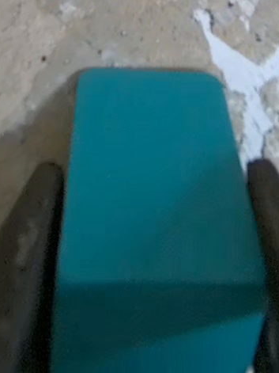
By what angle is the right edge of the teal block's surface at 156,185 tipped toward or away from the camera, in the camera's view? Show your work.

Normal (right, down, forward): [0.04, -0.64, -0.77]
Result: 5 degrees away from the camera

